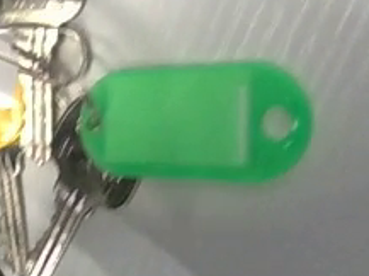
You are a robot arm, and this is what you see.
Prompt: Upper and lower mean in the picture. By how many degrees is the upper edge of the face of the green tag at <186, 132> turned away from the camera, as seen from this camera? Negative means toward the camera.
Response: -5

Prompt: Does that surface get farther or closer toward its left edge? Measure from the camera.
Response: Farther

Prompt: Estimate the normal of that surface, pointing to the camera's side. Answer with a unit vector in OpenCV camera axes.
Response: x=-0.52, y=0.08, z=-0.85

